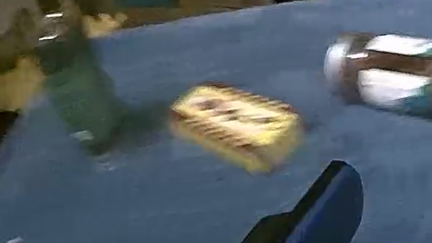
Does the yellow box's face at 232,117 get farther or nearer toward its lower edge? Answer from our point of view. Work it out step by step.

Normal (right, down, forward): [-0.35, -0.76, -0.54]
Result: nearer

